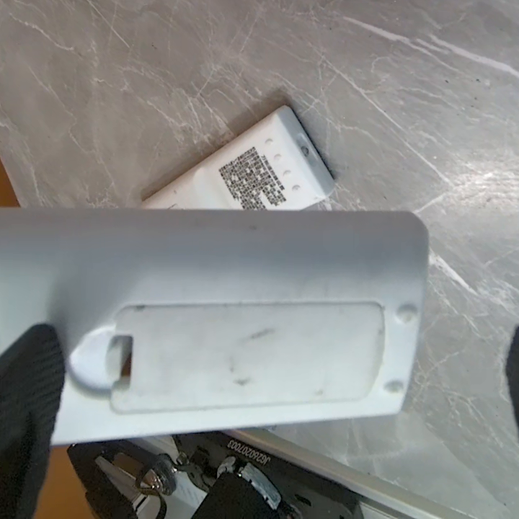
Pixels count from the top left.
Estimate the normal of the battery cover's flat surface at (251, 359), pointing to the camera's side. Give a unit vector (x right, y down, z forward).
x=0.13, y=0.49, z=-0.86
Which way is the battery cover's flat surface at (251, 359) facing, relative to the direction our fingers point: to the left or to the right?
right
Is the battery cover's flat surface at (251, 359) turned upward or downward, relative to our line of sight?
down
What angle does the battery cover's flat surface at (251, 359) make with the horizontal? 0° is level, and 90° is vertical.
46 degrees
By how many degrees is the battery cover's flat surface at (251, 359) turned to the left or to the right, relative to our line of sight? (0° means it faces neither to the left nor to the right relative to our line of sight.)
right by 9 degrees
